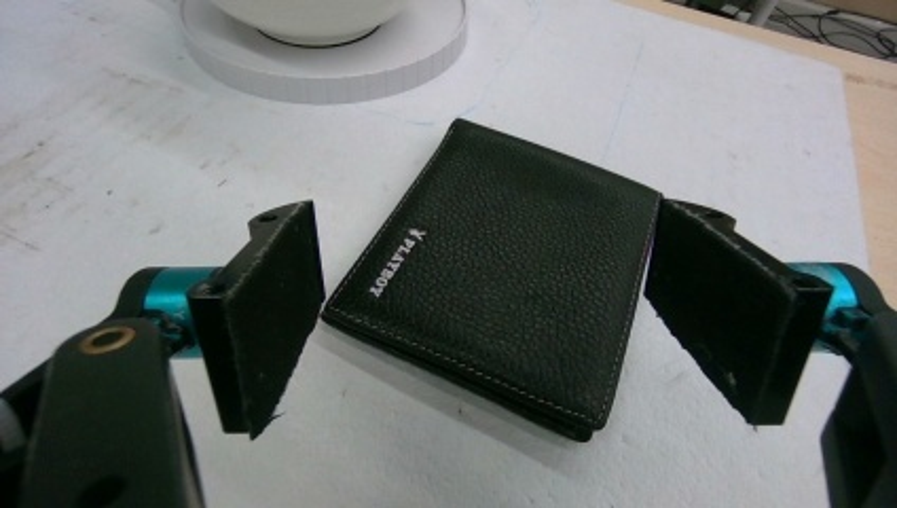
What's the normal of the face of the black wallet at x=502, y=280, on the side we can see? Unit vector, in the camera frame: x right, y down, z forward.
(0.06, -0.60, -0.80)
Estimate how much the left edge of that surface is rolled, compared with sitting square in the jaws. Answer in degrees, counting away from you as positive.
-3
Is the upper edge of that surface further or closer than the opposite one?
further
